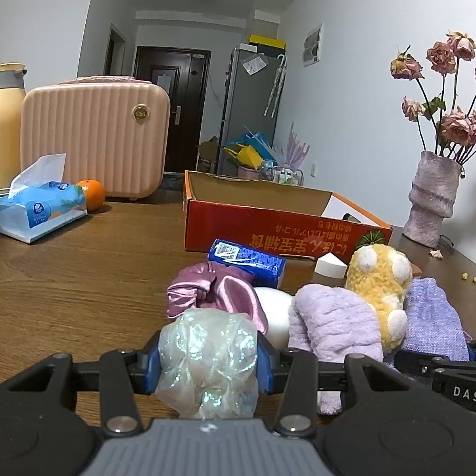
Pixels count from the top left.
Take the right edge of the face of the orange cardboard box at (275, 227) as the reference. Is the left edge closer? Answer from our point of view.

Yes.

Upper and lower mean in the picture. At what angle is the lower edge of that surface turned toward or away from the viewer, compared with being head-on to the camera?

24° away from the viewer.

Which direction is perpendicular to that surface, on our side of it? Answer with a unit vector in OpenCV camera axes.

[0.17, 0.42, -0.89]

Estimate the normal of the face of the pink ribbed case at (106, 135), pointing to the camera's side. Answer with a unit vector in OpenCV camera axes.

[0.18, 0.39, -0.91]

